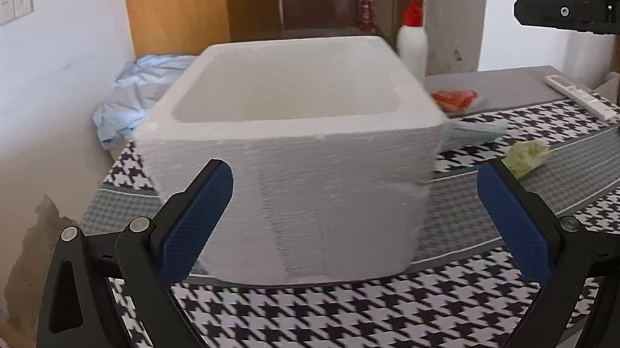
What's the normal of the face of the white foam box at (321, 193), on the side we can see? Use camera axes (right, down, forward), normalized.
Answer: x=0.02, y=0.67, z=-0.74
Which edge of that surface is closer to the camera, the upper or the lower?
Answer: The upper edge
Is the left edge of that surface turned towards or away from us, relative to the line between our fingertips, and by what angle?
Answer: Towards us by 8 degrees
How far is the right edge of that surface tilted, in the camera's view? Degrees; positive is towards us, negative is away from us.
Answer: -5
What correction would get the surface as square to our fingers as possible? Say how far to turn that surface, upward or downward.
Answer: Turn it upward by 8 degrees
